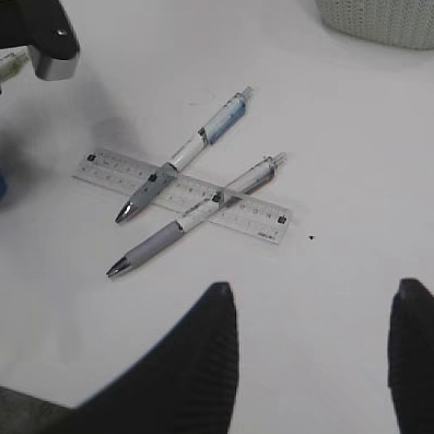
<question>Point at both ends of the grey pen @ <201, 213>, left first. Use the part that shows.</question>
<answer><107, 276> and <286, 156></answer>
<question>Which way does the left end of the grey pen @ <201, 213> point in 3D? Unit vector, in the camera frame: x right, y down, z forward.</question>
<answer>x=-0.81, y=0.56, z=-0.16</answer>
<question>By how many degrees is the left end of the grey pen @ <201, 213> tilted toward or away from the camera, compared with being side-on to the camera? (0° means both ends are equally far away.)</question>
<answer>Toward by 8 degrees</answer>
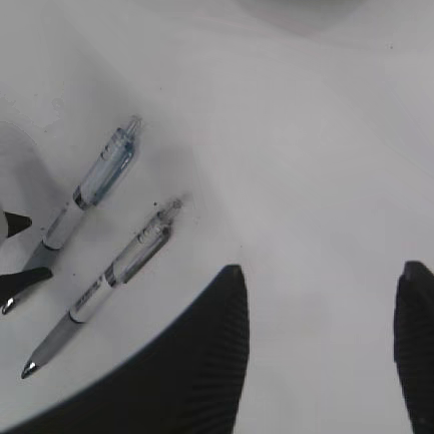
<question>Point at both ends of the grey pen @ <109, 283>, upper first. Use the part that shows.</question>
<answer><185, 204> and <20, 377></answer>
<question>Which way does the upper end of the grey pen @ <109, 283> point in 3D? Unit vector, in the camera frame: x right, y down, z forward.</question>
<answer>x=0.65, y=-0.69, z=-0.30</answer>
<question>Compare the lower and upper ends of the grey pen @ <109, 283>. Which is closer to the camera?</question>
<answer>Upper</answer>
